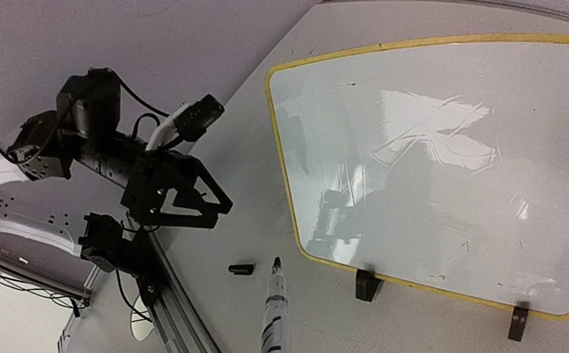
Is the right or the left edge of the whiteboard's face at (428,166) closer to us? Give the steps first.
Normal (right, down, forward): [-0.64, 0.35, -0.68]
Result: the right edge

